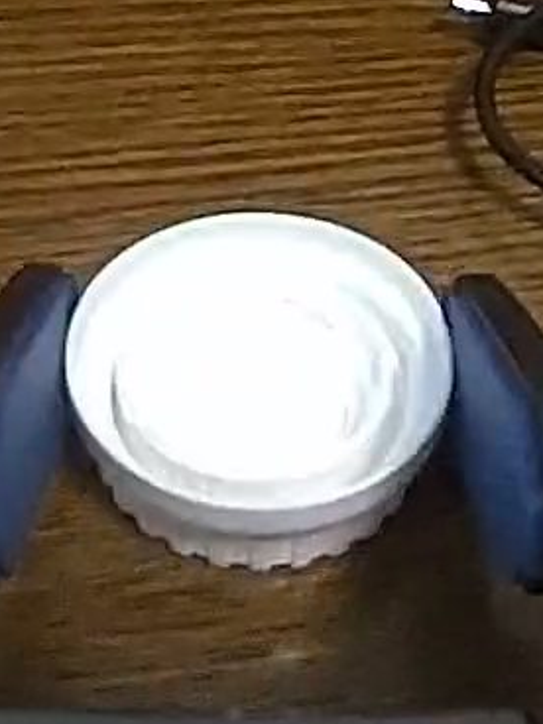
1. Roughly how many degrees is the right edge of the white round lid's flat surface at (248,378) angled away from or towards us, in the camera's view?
away by 3 deg
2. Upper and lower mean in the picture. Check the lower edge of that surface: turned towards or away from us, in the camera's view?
towards
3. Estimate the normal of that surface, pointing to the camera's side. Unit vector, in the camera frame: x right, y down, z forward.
x=0.06, y=-0.48, z=-0.88
